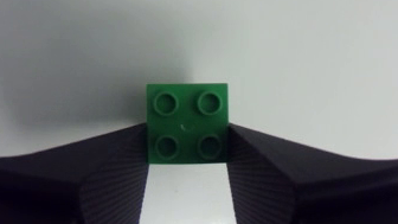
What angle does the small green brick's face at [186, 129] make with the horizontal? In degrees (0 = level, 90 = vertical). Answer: 17°
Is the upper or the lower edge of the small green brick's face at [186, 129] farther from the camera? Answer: lower
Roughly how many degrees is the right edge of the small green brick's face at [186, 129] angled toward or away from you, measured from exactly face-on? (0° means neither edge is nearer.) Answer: 0°
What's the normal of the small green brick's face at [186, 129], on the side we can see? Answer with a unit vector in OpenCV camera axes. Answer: [0.05, 0.10, -0.99]
